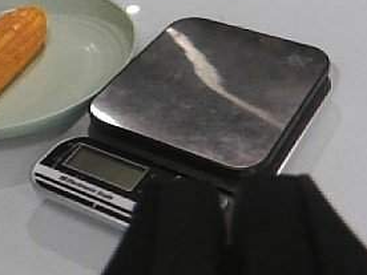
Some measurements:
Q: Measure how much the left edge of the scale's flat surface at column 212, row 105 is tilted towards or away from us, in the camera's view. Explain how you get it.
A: Normal (right, down, forward): (-0.08, -0.73, -0.68)
Result: 4 degrees away
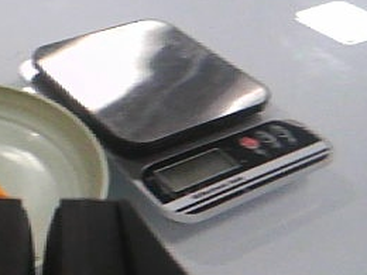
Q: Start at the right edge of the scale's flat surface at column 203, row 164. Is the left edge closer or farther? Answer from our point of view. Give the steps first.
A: Normal (right, down, forward): (0.22, -0.73, -0.65)
Result: closer
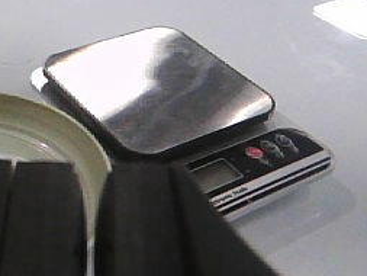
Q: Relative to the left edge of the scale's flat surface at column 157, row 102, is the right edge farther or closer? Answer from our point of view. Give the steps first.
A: Normal (right, down, forward): (0.14, -0.79, -0.60)
Result: farther
